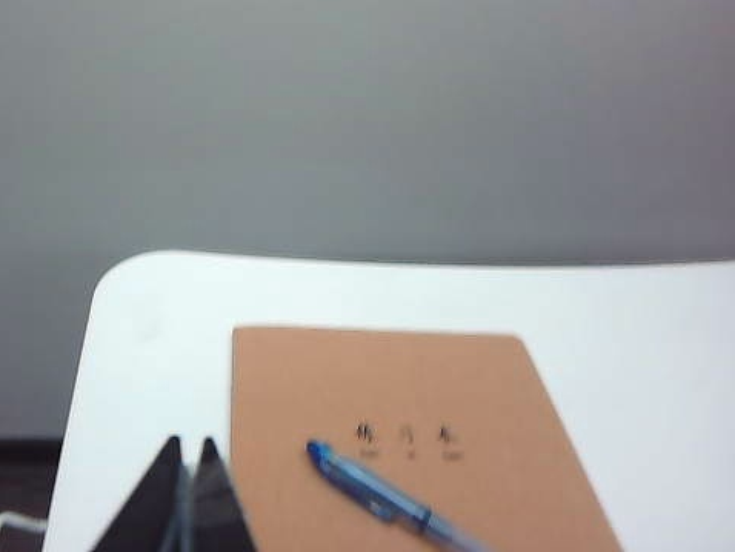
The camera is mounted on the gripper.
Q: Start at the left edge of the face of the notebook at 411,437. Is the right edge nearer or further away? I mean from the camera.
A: Further away.
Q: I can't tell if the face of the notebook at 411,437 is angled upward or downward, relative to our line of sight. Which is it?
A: Up.
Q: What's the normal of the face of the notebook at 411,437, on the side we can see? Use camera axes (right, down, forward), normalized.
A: (0.13, -0.79, -0.60)
